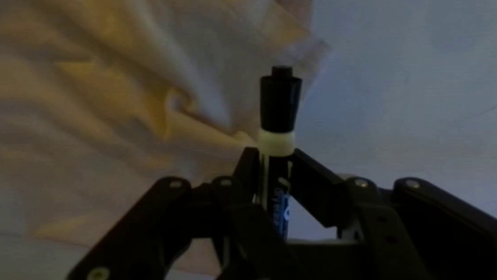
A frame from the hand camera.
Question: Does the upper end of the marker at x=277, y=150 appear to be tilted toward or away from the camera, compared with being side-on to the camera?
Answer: Toward.

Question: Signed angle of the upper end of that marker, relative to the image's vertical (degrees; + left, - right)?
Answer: -2

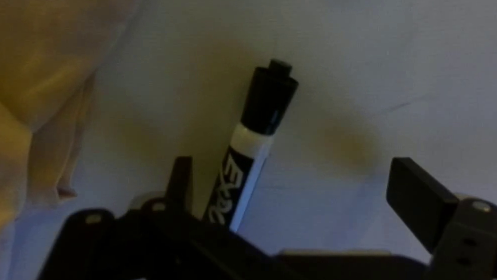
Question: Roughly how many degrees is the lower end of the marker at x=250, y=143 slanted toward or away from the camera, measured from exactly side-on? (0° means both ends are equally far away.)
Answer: Away by 25 degrees.

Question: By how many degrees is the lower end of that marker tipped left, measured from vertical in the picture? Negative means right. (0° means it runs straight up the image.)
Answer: 20

